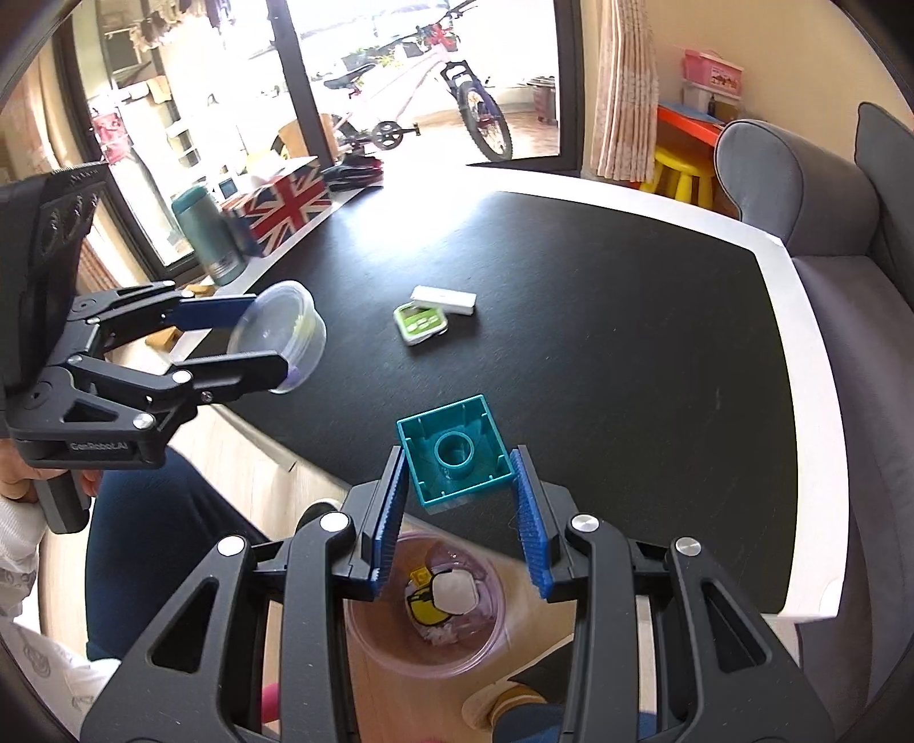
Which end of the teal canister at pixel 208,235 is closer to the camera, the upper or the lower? Upper.
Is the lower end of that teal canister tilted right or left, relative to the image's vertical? Right.
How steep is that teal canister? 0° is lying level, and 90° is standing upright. 87°.
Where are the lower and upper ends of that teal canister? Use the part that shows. 232,280 and 187,189
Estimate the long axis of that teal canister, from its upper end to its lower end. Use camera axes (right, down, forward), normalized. (0.11, 0.64, 0.76)
